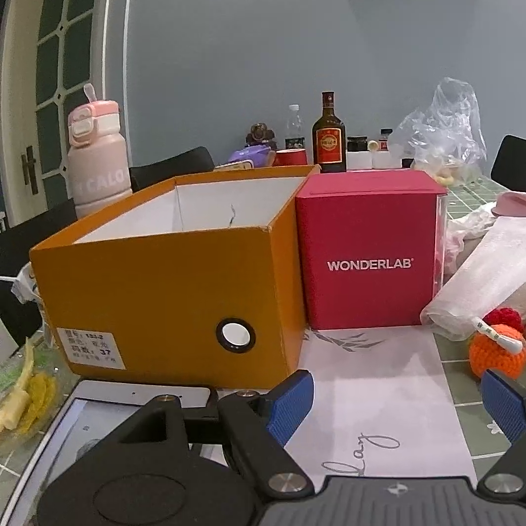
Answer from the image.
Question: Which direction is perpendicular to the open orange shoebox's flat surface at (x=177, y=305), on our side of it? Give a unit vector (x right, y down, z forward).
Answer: x=-0.19, y=0.40, z=-0.90

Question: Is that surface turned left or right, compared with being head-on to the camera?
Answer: left

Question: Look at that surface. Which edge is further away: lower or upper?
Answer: the lower edge

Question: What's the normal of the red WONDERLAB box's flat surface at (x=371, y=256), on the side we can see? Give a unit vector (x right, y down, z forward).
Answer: x=-0.21, y=0.40, z=-0.89

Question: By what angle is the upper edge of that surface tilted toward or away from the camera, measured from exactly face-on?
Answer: 22° toward the camera

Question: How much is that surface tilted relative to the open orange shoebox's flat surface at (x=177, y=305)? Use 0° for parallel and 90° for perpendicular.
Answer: 1°

